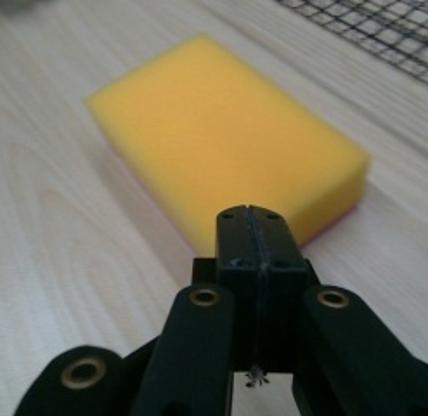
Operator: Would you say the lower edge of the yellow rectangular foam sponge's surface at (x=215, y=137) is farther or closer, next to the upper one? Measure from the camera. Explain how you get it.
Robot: Normal (right, down, forward): [-0.13, -0.51, -0.85]
Result: closer
